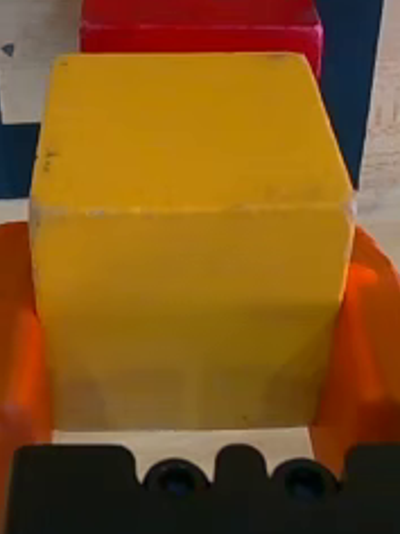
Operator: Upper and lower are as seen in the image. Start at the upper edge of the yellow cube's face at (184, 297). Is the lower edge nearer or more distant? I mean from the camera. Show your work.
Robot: Normal (right, down, forward): [0.06, 0.63, -0.78]
Result: more distant
